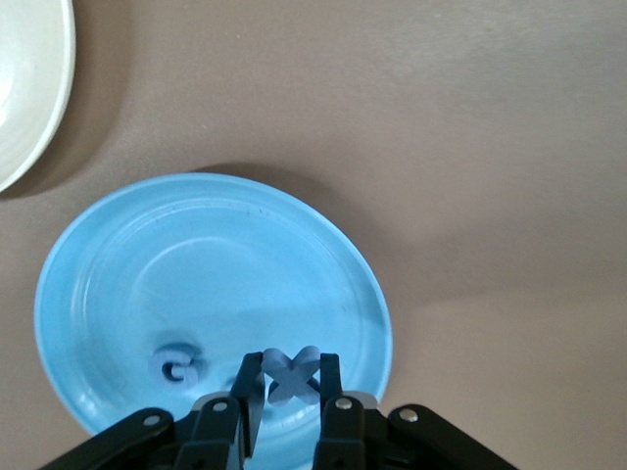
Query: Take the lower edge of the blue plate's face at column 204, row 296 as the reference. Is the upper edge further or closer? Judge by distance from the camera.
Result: Closer.
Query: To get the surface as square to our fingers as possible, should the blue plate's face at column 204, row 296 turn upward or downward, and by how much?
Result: Turn it 11° upward.
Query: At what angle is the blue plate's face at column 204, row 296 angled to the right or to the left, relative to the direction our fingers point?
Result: 1° to the left.
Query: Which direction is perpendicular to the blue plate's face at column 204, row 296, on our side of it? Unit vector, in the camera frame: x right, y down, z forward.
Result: (-0.02, 0.29, -0.96)
